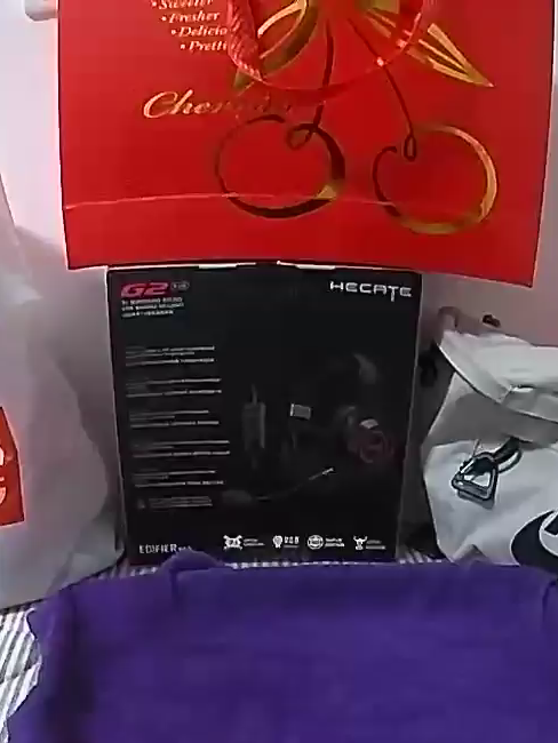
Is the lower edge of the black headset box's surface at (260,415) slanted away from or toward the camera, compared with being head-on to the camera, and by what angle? Away by 16 degrees.
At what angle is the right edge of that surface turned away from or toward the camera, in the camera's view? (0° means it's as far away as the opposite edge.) Away by 4 degrees.
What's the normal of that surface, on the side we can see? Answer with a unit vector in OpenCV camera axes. x=0.08, y=0.22, z=-0.97
